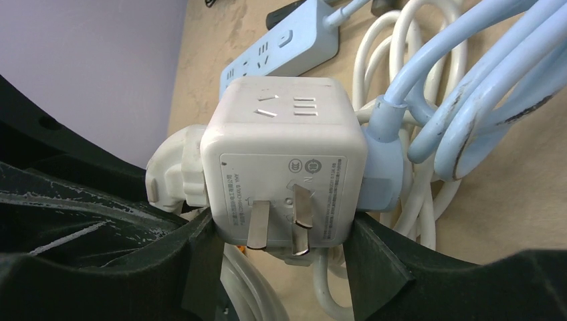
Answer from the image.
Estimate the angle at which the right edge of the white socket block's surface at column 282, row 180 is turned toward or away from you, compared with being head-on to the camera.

3° toward me

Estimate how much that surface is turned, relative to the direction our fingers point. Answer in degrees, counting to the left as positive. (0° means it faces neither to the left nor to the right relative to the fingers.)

2

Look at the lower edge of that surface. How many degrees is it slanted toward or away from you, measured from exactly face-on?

36° away from me

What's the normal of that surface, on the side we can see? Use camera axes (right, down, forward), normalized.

(-0.05, 0.52, -0.85)

